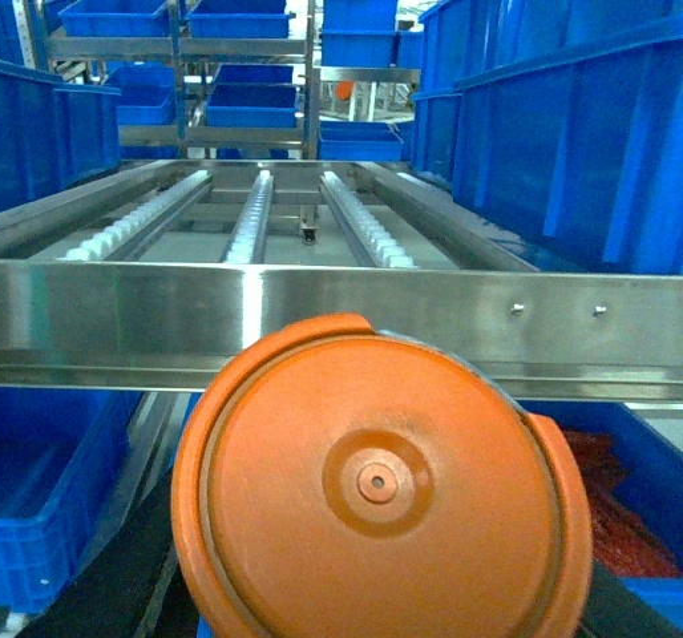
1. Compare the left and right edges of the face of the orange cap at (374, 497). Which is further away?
right
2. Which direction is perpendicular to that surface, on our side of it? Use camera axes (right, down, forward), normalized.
[0.16, -0.23, -0.96]
